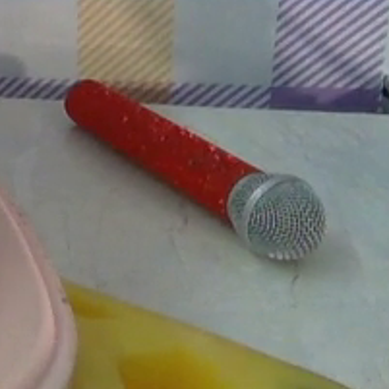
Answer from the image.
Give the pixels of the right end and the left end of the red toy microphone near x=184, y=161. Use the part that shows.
x=319, y=243 and x=68, y=90
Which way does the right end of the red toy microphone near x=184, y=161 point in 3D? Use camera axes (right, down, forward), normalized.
(0.61, 0.42, -0.67)
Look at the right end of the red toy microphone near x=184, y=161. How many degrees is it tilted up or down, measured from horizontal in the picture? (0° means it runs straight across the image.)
down by 31°
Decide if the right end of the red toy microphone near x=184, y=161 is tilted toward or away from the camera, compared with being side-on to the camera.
toward
